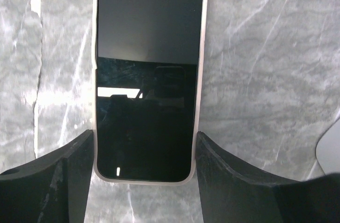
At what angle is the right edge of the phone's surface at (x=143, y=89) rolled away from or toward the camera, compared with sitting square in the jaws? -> 0°
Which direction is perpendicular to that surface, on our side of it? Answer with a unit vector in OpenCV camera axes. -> x=0.08, y=0.11, z=-0.99
